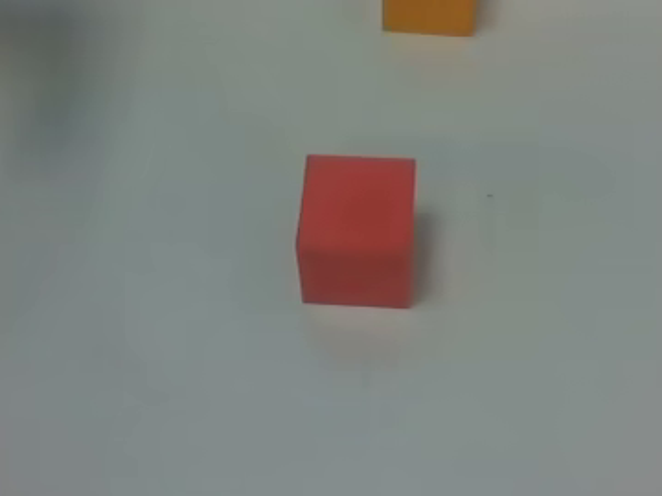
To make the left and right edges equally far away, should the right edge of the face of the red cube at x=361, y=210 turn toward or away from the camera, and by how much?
Turn it 1 degree away from the camera
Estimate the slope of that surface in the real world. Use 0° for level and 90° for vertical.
4 degrees
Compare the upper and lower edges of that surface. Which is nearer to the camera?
Lower
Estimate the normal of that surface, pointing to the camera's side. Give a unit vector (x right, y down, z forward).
[-0.03, -0.53, -0.85]
